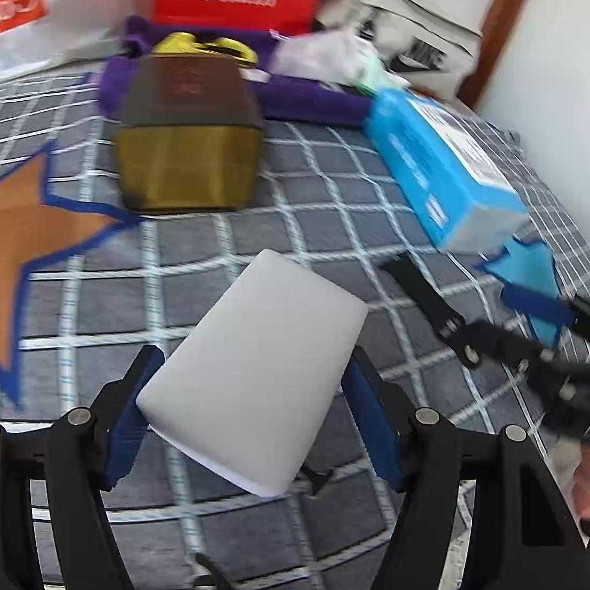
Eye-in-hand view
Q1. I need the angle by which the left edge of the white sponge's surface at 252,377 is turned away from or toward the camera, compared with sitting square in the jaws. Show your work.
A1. Normal (right, down, forward): [0.28, -0.57, -0.77]
Line between the fingertips: [0.99, 0.00, 0.14]
Result: toward the camera by 9 deg

